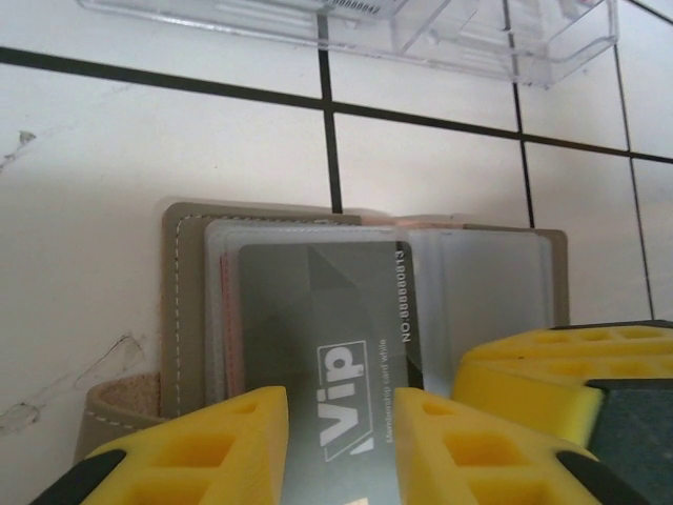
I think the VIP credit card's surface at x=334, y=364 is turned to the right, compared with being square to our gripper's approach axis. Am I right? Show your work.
Normal (right, down, forward): (0.49, -0.11, -0.86)
Fingers: (0.00, -0.44, 0.90)
Result: Yes.
